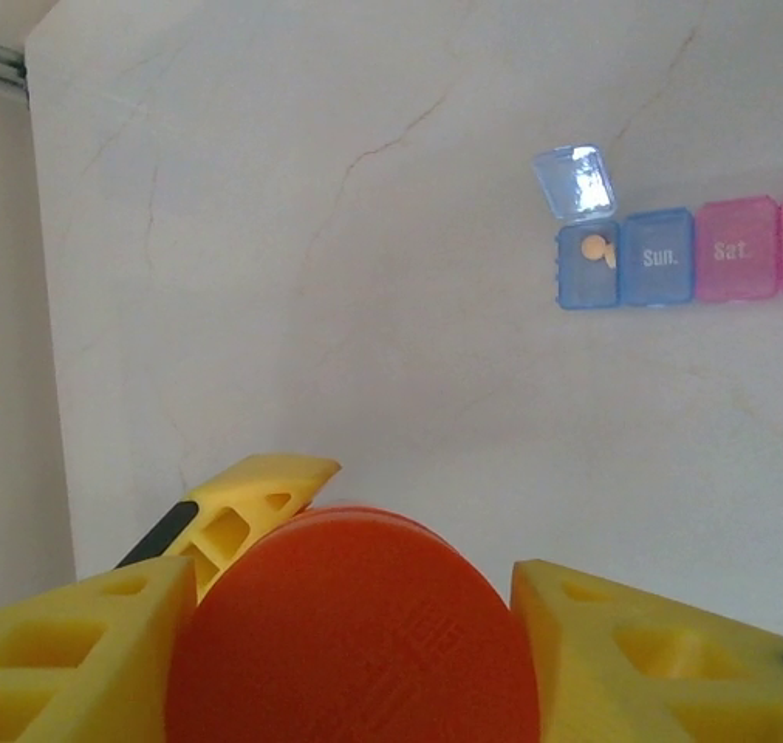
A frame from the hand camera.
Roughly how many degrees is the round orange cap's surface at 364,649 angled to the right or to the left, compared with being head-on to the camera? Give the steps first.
Normal (right, down, forward): (0.04, -0.19, -0.98)
Result: 0°
